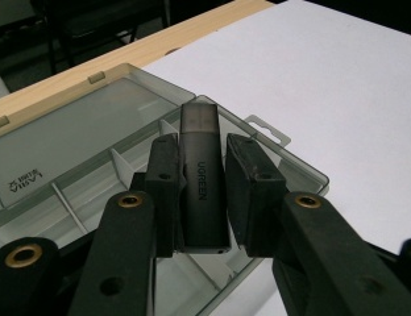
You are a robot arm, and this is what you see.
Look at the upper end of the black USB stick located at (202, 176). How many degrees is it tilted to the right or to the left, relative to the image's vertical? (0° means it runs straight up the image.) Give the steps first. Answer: Ends: upper (198, 102); lower (207, 252)
Result: 3 deg to the left
